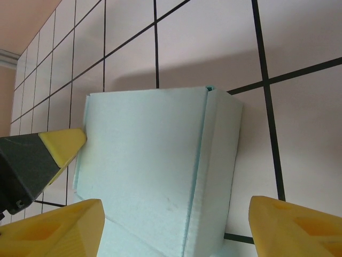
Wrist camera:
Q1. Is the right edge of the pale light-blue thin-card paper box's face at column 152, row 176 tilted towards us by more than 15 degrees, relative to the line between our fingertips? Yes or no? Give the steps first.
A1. Normal (right, down, forward): (-0.65, -0.12, -0.75)
Line between the fingertips: (1.00, -0.02, -0.01)
Result: yes

